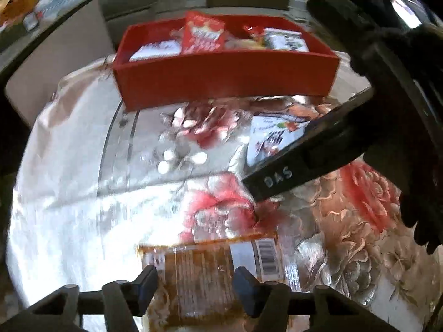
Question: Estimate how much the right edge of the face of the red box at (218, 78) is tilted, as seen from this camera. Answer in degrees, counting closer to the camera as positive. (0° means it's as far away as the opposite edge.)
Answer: -14

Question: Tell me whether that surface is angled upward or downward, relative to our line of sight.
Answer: Down

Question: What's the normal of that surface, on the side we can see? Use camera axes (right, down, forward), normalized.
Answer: (0.19, 0.78, -0.59)

